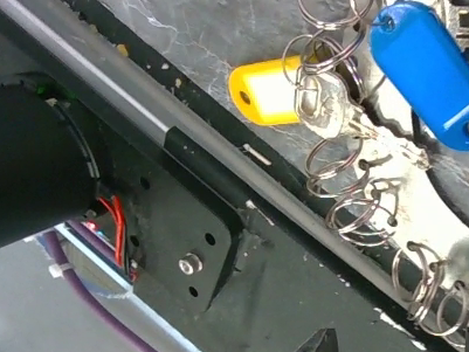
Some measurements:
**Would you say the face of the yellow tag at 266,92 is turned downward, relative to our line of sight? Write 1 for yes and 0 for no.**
1

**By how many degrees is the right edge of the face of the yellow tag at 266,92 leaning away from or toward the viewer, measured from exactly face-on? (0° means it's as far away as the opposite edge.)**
toward the viewer by 41 deg

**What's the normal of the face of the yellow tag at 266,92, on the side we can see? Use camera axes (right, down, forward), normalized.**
x=-0.63, y=0.50, z=-0.59

